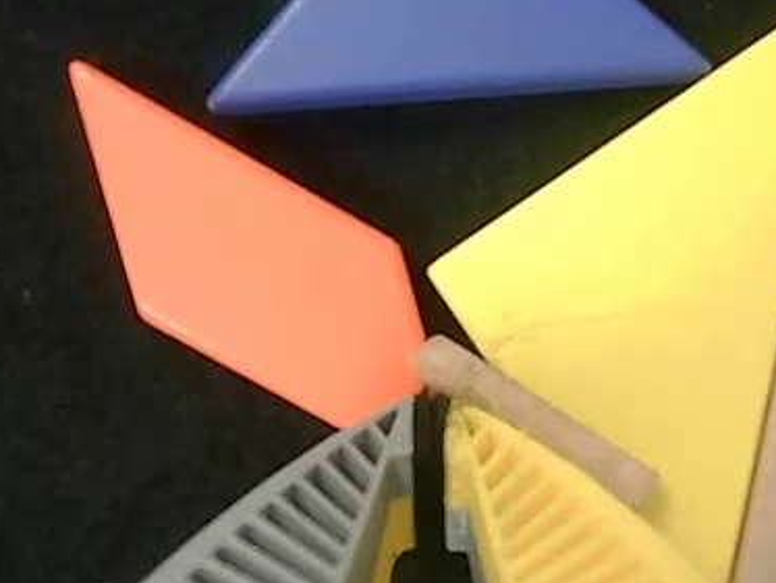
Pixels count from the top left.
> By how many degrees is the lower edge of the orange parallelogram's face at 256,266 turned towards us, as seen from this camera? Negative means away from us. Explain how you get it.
Normal (right, down, forward): [-0.06, 0.03, -1.00]
Result: 0
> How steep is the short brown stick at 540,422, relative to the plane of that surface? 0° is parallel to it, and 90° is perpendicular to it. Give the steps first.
Ends: right 665,497; left 418,350
Axis, left to right (right, down, forward): [0.86, 0.52, -0.02]
Other normal: [-0.06, 0.03, -1.00]
Result: 1 degree
